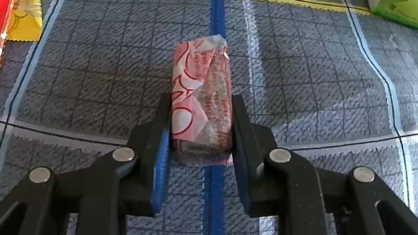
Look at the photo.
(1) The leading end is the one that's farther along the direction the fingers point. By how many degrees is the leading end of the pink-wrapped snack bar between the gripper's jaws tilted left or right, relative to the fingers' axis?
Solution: Left by 1°.
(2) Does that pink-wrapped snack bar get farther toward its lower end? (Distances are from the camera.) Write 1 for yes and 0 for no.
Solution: 0
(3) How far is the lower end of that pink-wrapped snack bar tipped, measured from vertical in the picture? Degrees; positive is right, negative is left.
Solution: 1
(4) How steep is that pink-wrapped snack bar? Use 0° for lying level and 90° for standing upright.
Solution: 2°.
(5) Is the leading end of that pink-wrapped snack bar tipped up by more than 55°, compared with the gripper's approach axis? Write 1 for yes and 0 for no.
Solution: 0
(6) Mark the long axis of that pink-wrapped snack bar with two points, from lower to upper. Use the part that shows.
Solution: x=203, y=165 and x=200, y=35
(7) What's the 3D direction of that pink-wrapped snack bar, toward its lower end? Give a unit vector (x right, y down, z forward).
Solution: (0.03, 0.94, -0.35)
